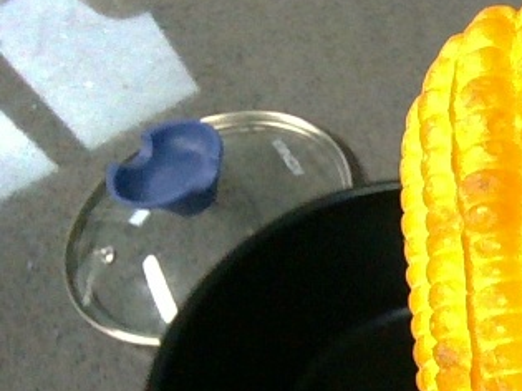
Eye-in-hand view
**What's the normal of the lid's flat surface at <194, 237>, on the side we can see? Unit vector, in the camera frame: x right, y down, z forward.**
[-0.39, -0.66, -0.64]

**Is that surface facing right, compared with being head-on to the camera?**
nope

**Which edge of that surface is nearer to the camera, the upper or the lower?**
lower

